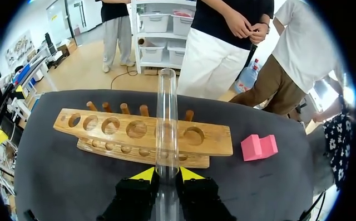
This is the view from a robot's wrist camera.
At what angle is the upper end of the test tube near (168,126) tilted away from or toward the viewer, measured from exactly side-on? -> away by 22 degrees
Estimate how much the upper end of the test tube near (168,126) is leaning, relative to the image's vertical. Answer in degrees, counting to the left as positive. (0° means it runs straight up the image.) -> -1
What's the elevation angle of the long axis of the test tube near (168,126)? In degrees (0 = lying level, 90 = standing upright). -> 12 degrees
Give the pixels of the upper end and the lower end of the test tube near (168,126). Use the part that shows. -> (169,68) and (166,184)
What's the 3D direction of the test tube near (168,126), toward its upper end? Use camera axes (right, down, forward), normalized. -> [0.00, -0.91, 0.42]
